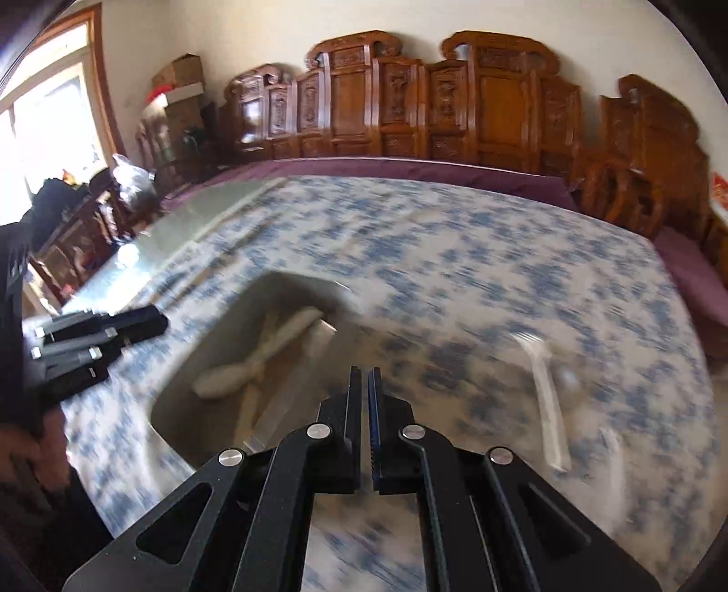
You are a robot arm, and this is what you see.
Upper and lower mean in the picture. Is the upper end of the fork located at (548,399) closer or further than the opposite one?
Further.
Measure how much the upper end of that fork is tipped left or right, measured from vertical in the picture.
Left by 11 degrees.
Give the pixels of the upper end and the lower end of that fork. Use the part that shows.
(529,326) and (558,474)
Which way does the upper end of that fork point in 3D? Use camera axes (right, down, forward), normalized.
[0.14, -0.68, 0.72]
